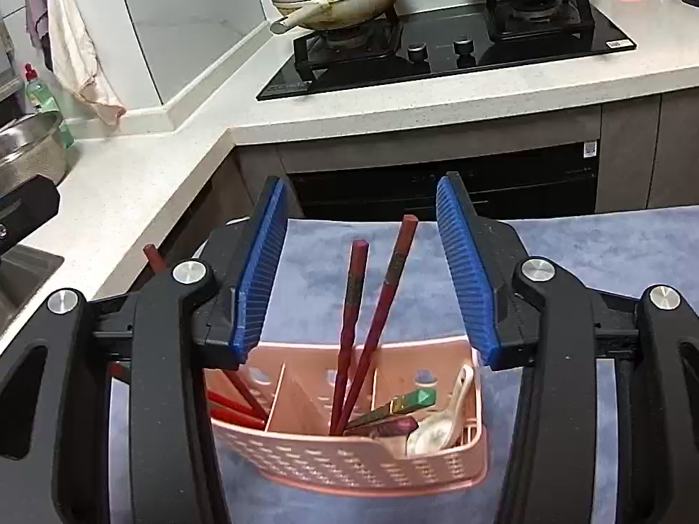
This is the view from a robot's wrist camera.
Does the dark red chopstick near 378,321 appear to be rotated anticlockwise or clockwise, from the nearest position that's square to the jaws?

clockwise

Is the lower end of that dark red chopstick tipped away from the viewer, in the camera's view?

yes

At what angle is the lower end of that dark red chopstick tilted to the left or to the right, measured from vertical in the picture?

to the left by 18 degrees

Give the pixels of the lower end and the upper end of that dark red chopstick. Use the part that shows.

341,424 and 411,214

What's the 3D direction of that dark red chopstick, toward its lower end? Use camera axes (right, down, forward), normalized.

[-0.22, 0.85, 0.49]

